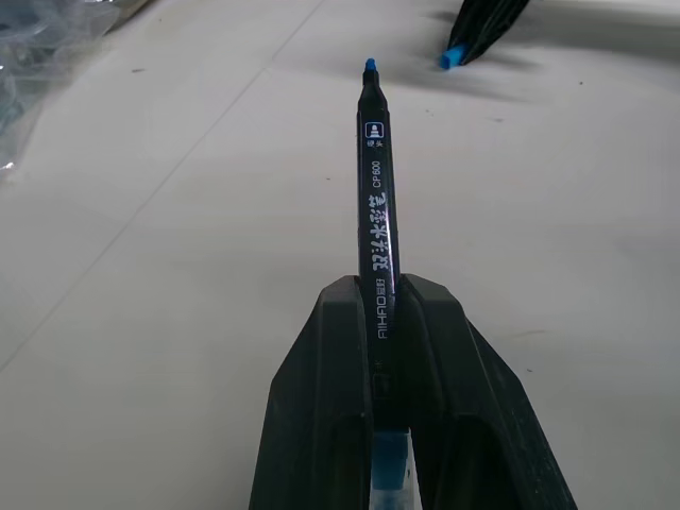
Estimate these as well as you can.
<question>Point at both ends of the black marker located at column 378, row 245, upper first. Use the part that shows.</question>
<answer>column 370, row 58 and column 384, row 428</answer>
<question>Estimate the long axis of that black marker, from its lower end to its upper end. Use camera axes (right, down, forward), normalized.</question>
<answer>(0.01, -0.90, 0.43)</answer>
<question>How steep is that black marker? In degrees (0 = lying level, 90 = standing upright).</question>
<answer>9°</answer>
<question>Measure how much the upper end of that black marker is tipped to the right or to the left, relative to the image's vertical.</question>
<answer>to the left by 2°</answer>
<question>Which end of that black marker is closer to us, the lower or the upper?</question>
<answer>the lower end</answer>
